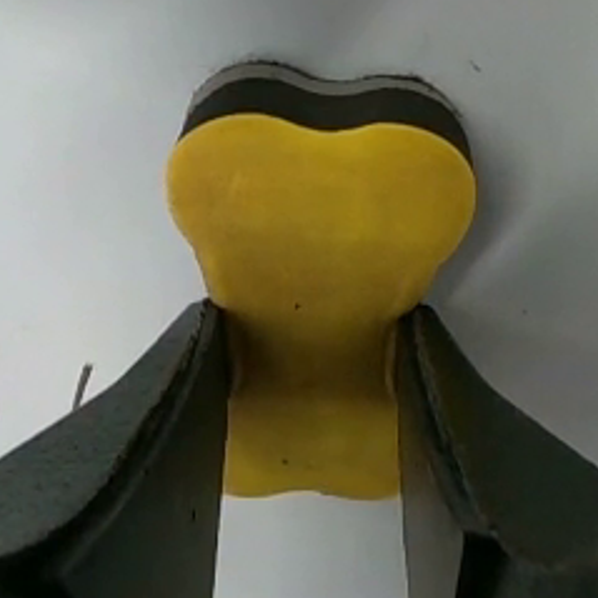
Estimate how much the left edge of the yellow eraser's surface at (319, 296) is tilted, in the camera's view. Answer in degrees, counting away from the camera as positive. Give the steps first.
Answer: Normal (right, down, forward): [-0.09, 0.49, -0.87]
Result: 5
